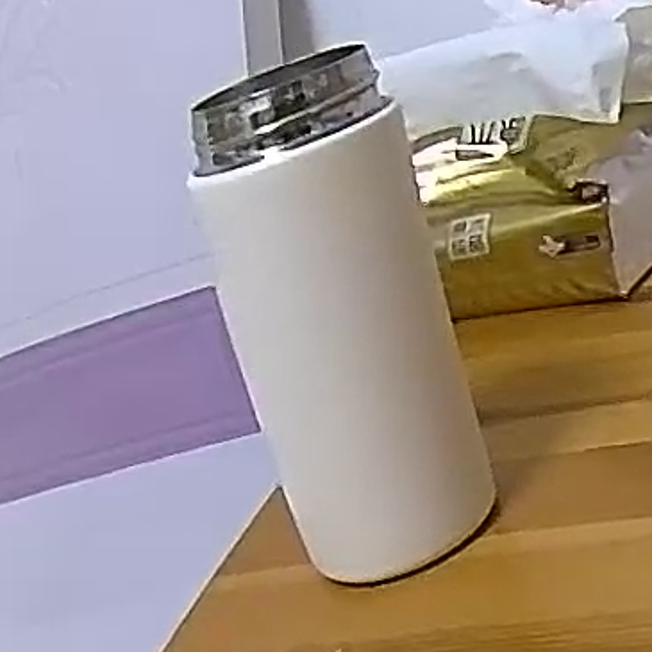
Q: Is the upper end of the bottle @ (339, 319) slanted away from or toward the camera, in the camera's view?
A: Toward
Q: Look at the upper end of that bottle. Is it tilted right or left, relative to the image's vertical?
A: Left
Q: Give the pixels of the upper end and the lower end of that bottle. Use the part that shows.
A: (282, 61) and (414, 574)
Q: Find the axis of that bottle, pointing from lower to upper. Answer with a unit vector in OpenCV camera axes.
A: x=-0.30, y=-0.90, z=-0.32
